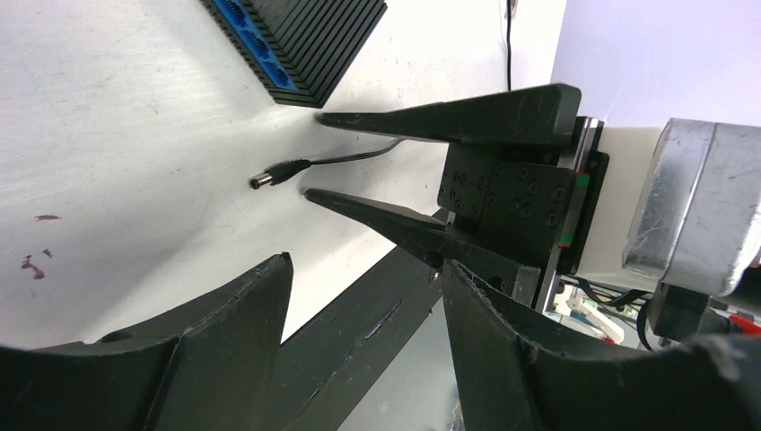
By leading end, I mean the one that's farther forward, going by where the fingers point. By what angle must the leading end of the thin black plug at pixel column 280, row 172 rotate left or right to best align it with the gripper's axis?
turn it 35° left

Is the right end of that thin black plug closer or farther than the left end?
farther

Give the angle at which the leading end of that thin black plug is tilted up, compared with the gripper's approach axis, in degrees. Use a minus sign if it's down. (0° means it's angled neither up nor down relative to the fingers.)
-24

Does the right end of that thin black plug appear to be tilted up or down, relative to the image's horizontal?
up

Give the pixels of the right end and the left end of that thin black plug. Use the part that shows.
column 311, row 161 and column 249, row 184

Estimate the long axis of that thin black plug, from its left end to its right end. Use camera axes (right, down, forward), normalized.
[0.54, -0.36, 0.76]

